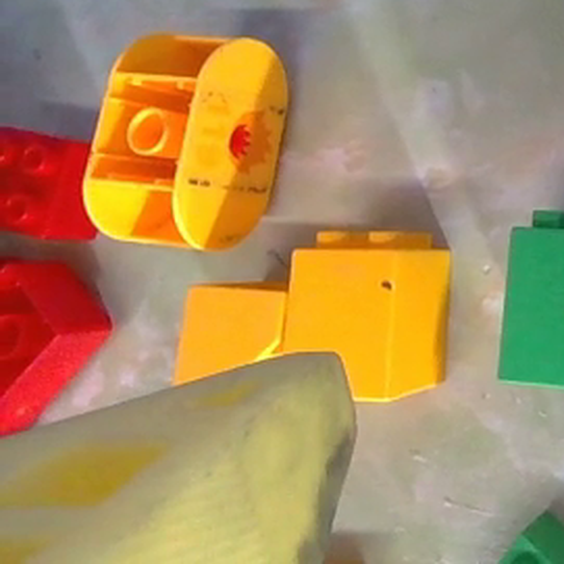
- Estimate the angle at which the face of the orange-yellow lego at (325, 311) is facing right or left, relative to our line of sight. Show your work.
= Normal (right, down, forward): x=-0.60, y=0.00, z=-0.80
Result: left by 35°
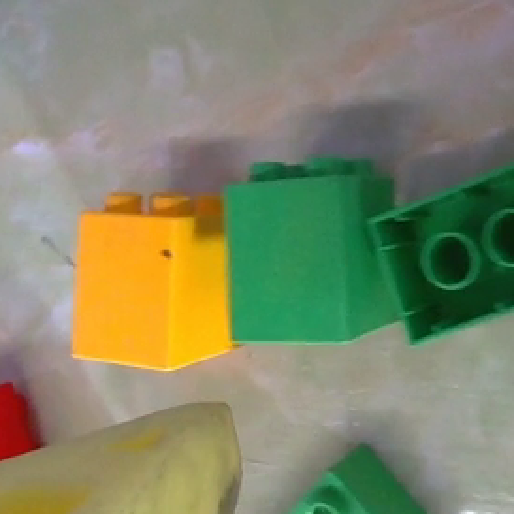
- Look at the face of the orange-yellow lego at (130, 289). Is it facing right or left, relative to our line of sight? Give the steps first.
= Normal (right, down, forward): x=-0.55, y=0.08, z=-0.83
Result: left
